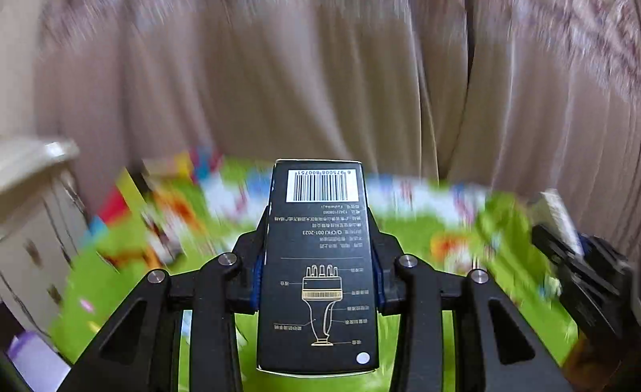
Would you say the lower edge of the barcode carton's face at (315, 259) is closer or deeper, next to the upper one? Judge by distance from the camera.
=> closer
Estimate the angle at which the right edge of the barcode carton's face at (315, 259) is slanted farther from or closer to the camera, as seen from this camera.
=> closer to the camera by 1 degree
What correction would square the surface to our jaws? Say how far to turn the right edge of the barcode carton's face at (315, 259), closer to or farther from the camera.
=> turn it farther from the camera by 1 degree
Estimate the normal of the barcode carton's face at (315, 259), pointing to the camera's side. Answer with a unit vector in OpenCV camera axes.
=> (0.01, -0.53, -0.85)
